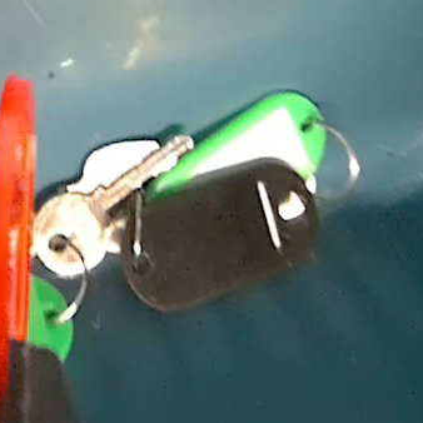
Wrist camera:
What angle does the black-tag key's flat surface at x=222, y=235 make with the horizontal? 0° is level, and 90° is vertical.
4°.
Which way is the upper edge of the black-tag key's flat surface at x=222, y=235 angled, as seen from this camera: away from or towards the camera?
Towards.
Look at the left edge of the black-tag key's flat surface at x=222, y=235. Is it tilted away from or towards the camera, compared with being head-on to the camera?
Towards.
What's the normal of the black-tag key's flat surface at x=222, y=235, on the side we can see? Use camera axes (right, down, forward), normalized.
(0.35, 0.28, -0.89)
